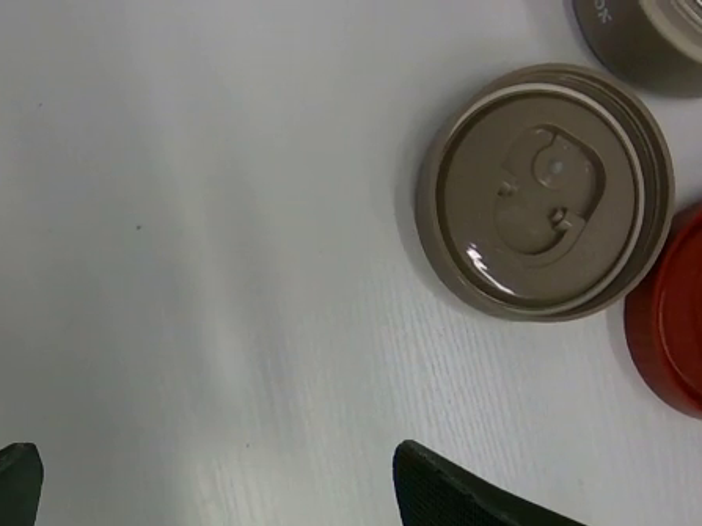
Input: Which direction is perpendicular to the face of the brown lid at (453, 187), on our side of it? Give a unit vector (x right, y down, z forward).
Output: [0.29, -0.11, -0.95]
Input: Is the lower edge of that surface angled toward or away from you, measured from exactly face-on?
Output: toward me
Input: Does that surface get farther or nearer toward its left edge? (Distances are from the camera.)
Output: nearer
